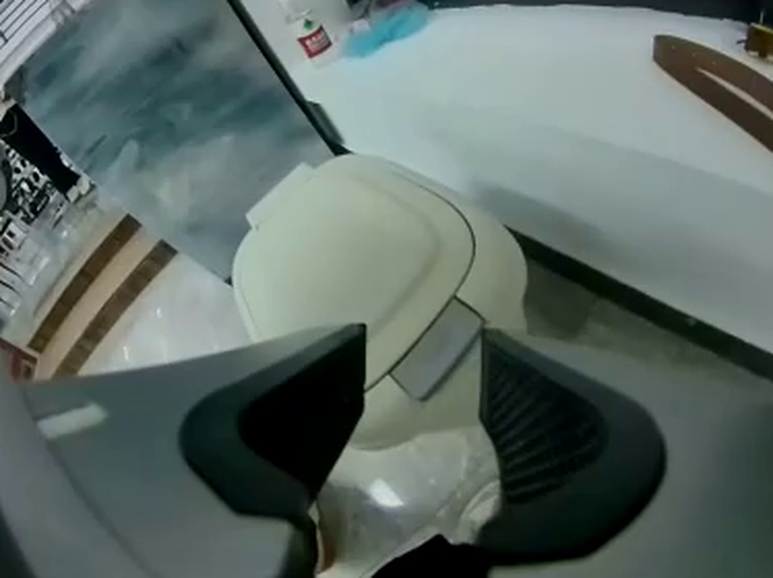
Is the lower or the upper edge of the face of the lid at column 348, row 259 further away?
Upper.
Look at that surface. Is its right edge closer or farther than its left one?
Closer.
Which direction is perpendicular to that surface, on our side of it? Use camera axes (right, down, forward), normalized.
[-0.44, -0.40, -0.80]
